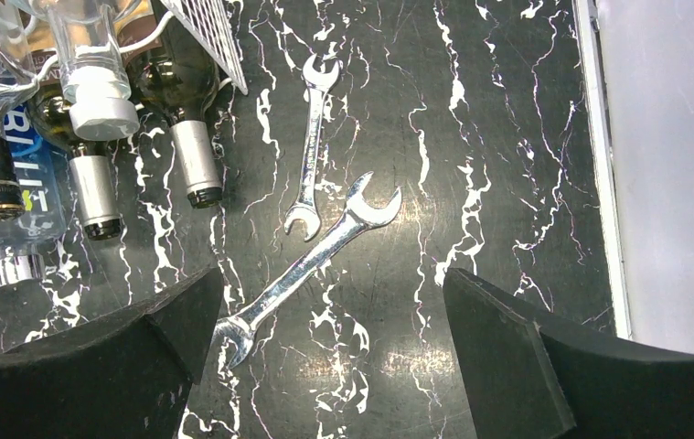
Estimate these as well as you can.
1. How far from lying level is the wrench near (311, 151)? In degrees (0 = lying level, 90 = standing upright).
1 degree
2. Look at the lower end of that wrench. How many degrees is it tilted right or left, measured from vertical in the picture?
Left by 7 degrees
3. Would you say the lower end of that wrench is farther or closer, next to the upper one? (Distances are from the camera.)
Closer
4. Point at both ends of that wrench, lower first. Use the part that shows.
(300, 240) and (322, 56)
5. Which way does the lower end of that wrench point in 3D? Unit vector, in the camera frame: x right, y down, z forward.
(-0.10, 0.99, -0.09)
